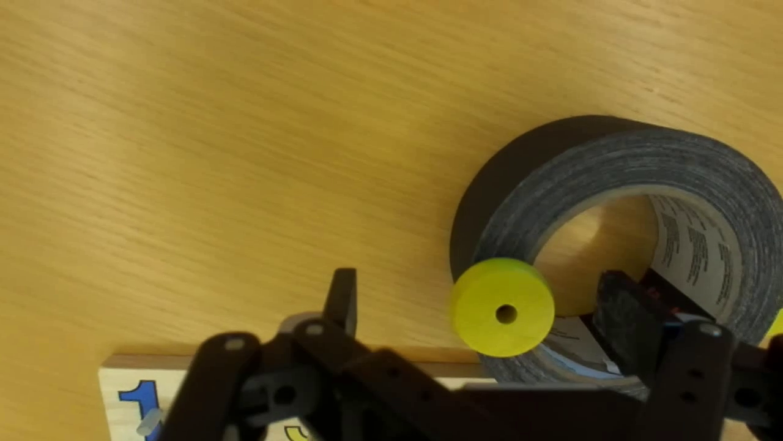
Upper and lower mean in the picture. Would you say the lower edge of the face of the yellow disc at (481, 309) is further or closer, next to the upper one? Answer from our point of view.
further
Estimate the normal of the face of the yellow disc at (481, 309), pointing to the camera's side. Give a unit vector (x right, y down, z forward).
[-0.02, 0.26, -0.97]
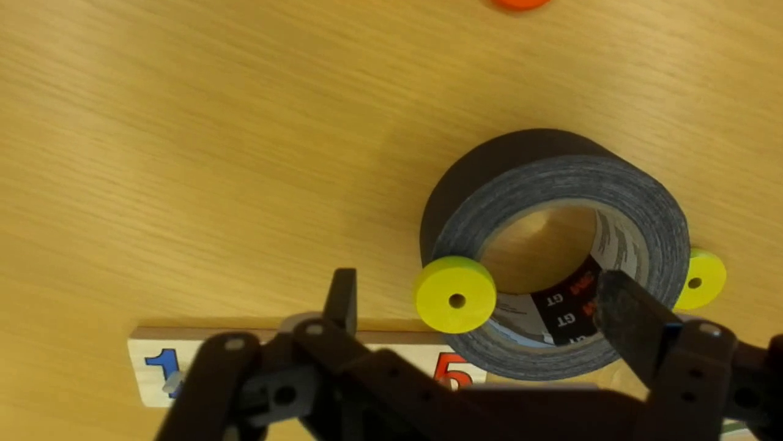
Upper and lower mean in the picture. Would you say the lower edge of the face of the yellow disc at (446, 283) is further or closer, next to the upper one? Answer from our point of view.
further
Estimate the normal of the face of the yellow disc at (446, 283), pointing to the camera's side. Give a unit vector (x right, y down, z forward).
[0.00, 0.41, -0.91]
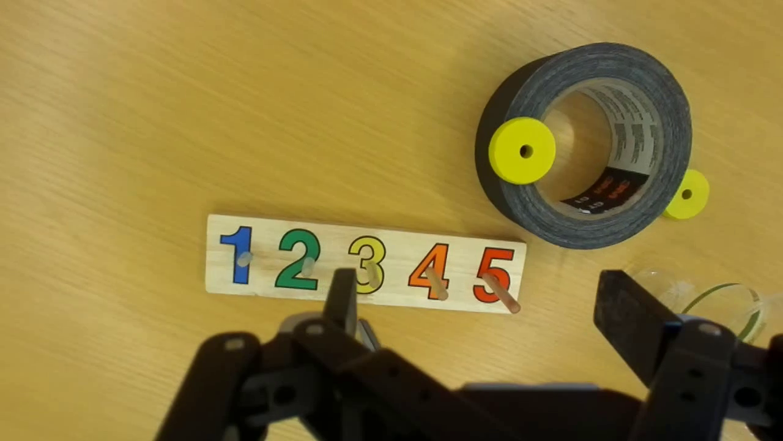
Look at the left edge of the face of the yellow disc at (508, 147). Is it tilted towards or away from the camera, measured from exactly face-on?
towards
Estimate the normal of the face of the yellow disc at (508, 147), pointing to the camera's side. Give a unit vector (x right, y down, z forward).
[0.08, 0.19, -0.98]
